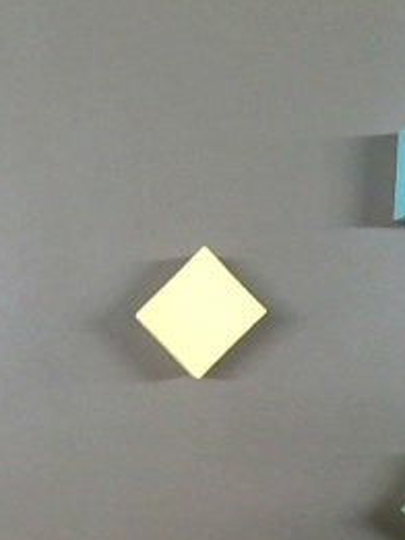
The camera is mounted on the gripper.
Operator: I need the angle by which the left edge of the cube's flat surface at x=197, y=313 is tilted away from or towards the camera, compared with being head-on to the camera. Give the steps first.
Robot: Normal (right, down, forward): x=0.07, y=-0.10, z=-0.99
Result: 4 deg towards the camera
